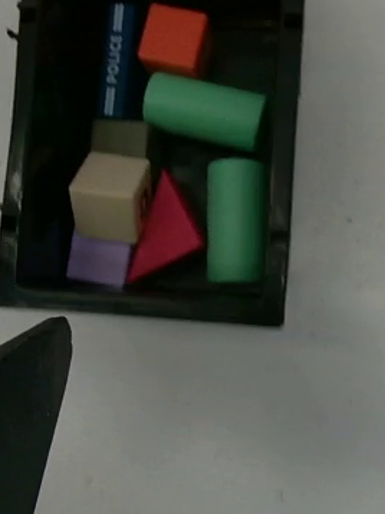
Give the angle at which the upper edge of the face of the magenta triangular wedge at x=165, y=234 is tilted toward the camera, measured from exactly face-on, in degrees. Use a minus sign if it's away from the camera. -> -4
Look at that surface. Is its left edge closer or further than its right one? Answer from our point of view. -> Further
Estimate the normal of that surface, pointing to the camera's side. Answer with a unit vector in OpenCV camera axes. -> x=-0.16, y=-0.04, z=-0.99
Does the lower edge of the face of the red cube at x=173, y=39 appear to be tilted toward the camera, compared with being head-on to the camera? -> Yes
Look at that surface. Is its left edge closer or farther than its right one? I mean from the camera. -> Farther
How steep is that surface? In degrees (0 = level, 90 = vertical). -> 7°
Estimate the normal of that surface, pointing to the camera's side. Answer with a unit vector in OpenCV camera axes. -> x=-0.12, y=-0.12, z=-0.99
